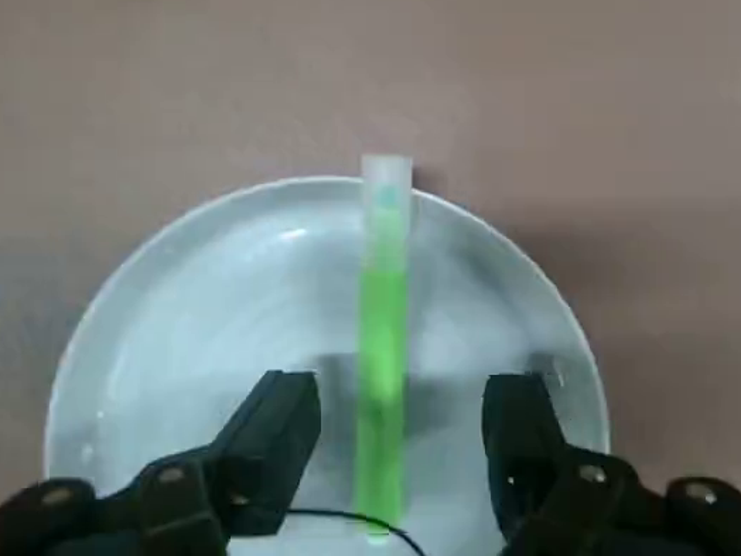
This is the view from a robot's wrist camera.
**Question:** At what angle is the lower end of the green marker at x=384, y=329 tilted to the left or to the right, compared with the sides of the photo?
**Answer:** Left by 1 degree.

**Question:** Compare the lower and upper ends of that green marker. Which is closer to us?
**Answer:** Upper.

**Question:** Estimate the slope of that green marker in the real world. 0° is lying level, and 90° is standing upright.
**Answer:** 2 degrees.

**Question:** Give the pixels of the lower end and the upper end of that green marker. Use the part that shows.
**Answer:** x=379, y=524 and x=388, y=156

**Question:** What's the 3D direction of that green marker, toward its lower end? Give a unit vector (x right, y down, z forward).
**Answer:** x=-0.02, y=0.99, z=0.15

